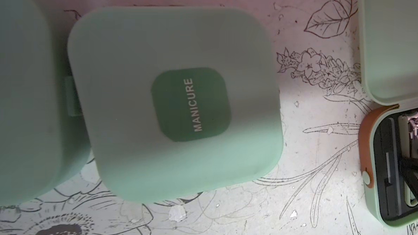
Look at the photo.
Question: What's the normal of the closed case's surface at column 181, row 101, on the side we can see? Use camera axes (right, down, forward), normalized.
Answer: (-0.10, 0.11, -0.99)

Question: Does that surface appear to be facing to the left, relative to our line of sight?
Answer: yes

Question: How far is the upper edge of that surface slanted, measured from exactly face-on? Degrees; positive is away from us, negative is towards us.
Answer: -3

